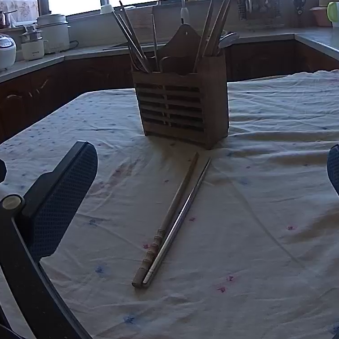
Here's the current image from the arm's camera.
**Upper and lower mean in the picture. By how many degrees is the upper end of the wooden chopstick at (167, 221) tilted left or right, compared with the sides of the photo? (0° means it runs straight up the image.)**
Right by 25 degrees.

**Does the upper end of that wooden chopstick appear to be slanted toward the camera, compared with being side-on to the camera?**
No.

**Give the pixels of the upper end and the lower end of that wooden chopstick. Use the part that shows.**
(198, 152) and (135, 287)

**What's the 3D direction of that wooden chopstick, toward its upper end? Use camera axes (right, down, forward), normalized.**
[0.30, -0.51, 0.81]

